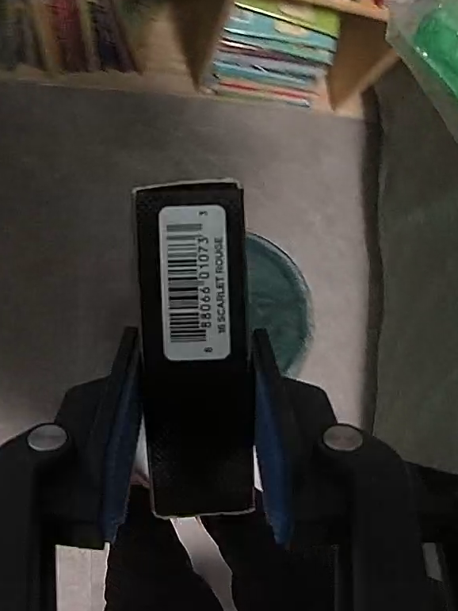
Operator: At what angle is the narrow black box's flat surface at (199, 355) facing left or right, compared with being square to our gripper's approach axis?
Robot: right by 1°
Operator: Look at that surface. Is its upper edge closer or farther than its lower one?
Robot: closer
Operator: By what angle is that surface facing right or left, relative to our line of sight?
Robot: right by 2°
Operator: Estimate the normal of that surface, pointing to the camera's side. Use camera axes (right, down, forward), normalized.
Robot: [0.10, 0.21, -0.97]
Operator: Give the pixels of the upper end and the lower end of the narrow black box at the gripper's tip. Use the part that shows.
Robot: (188, 183) and (205, 515)
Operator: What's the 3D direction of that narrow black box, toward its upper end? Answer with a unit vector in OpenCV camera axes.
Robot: [-0.04, -0.98, -0.21]
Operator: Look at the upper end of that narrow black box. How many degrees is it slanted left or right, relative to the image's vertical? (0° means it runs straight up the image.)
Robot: left by 3°
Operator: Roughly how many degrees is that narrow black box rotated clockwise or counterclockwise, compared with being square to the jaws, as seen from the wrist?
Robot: counterclockwise by 3°
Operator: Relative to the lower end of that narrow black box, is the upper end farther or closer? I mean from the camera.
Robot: closer
